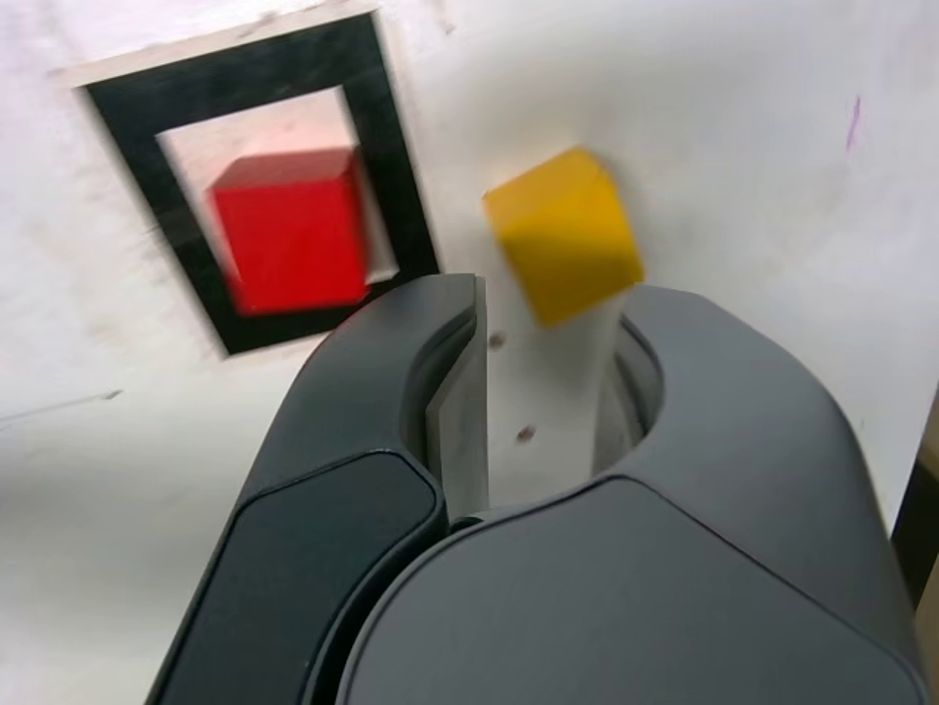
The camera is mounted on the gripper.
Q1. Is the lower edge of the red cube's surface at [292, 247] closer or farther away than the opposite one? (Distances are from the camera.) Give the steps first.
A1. Normal (right, down, forward): x=0.08, y=0.53, z=-0.84
Result: farther away

